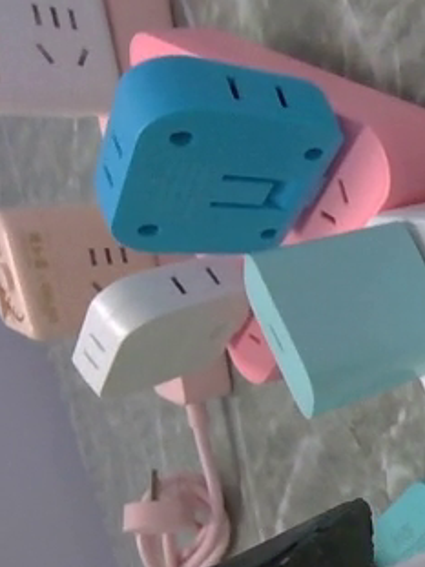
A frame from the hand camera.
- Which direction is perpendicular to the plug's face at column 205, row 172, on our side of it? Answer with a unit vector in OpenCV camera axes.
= x=0.24, y=0.83, z=-0.51
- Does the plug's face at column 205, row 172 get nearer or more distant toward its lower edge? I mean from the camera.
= more distant
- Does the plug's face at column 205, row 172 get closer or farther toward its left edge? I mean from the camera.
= closer
